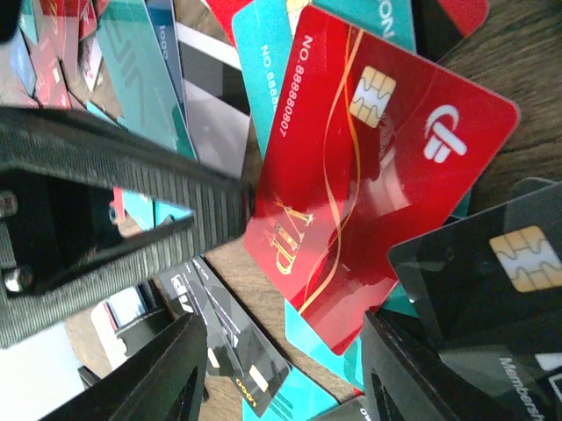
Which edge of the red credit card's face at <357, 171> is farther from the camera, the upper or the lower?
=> Lower
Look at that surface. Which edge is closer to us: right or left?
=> Right
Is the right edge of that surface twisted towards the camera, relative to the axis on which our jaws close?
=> Yes
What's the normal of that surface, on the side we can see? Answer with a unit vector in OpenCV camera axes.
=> x=-0.70, y=0.27, z=-0.66
